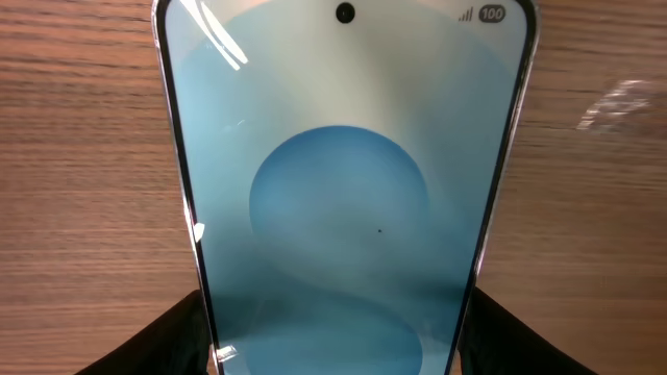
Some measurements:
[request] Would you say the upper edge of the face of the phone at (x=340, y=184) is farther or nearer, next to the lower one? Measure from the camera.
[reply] Nearer.
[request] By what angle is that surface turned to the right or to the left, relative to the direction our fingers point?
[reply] 2 degrees to the right.
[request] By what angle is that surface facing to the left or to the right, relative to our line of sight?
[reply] 3 degrees to the right.
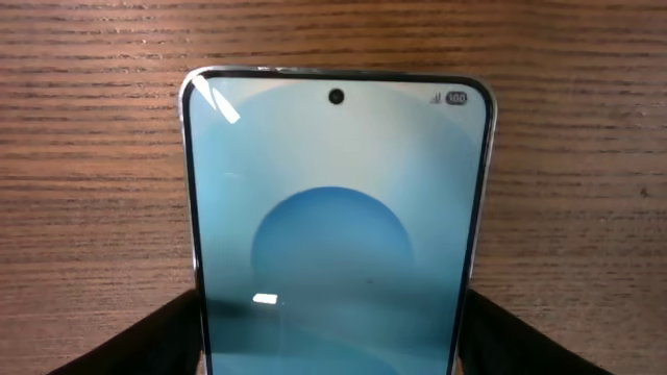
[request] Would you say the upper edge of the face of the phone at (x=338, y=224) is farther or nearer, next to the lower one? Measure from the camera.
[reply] Nearer.
